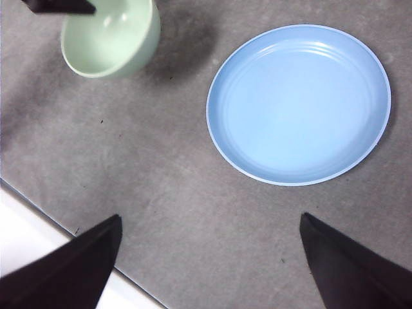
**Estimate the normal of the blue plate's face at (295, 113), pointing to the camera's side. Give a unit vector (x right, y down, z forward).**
[-0.31, -0.31, -0.90]

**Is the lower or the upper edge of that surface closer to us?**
the lower edge

